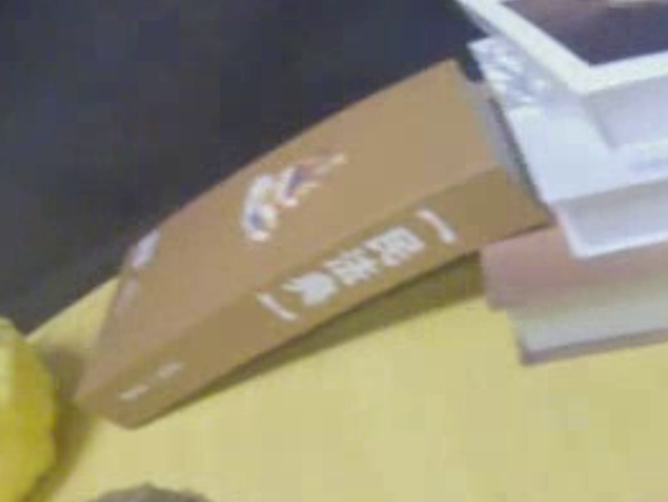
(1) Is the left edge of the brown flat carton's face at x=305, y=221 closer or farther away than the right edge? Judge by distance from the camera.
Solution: Farther away
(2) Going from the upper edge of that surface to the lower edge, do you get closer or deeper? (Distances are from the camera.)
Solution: Closer
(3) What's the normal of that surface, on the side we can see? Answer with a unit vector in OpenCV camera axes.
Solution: x=-0.63, y=-0.63, z=-0.45
